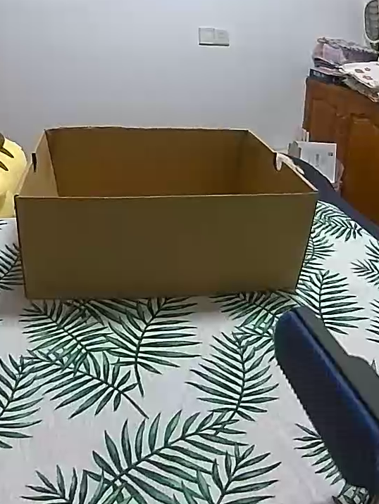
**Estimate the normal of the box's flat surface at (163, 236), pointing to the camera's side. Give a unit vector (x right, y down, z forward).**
(0.20, 0.55, -0.81)

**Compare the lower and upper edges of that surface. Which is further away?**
lower

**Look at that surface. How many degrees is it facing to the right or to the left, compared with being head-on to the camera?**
10 degrees right

